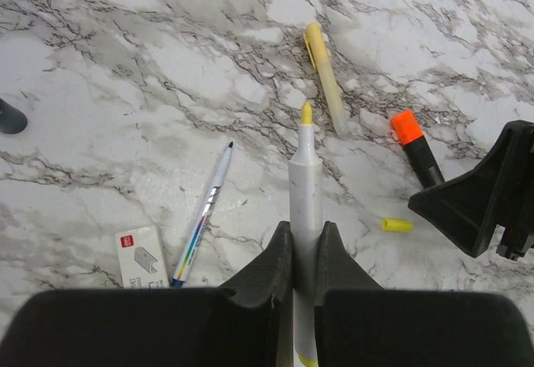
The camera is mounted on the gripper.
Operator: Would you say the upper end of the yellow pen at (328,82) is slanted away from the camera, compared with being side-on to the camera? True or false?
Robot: True
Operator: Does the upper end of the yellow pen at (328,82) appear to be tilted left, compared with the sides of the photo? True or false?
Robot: True
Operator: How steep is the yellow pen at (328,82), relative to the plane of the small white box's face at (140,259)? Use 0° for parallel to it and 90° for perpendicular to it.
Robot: 1°
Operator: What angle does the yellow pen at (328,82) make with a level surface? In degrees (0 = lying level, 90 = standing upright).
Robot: 1°
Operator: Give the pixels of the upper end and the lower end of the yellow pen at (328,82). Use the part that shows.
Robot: (309,23) and (345,135)
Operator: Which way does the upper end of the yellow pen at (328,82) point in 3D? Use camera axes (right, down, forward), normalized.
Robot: [-0.29, -0.95, 0.10]
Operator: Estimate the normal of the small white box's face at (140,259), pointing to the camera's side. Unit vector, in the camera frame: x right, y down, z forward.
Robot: [0.16, -0.18, -0.97]
